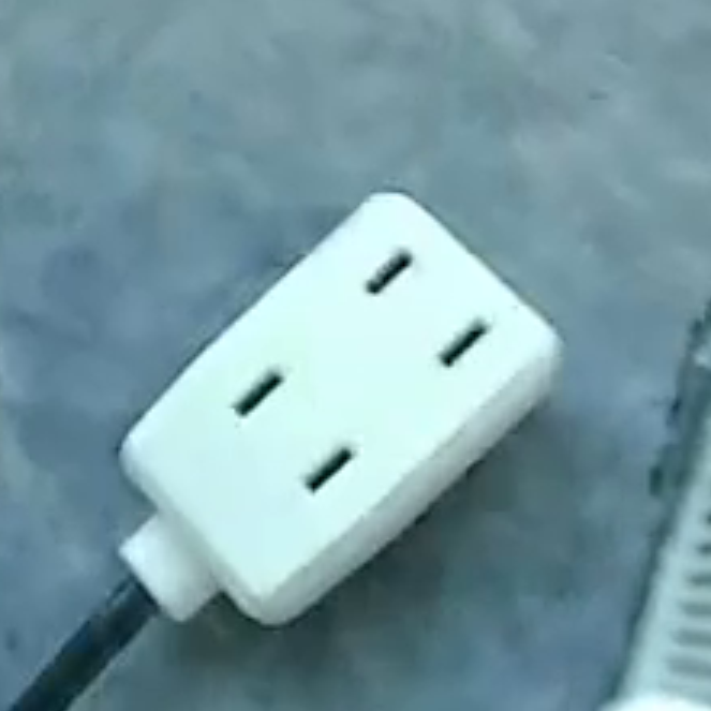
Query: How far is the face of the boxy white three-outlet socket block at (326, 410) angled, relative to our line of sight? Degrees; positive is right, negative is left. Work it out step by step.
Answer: Normal (right, down, forward): [-0.08, -0.16, -0.98]
Result: -6
